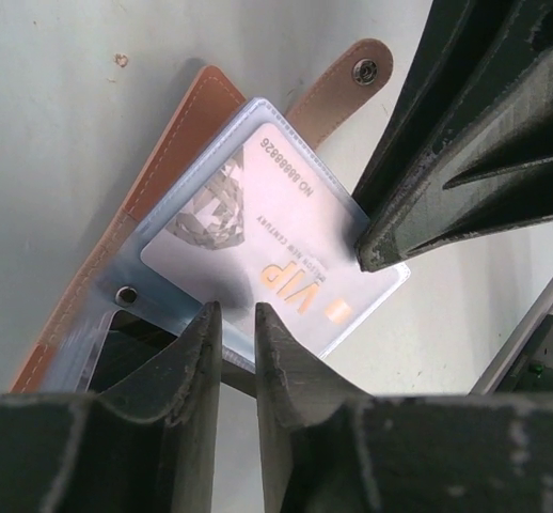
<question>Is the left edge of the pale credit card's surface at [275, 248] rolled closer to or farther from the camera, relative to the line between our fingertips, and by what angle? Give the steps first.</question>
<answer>Normal (right, down, forward): [0.39, 0.37, -0.85]
Line between the fingertips: [1.00, -0.01, 0.07]
Result: 19° closer to the camera</answer>
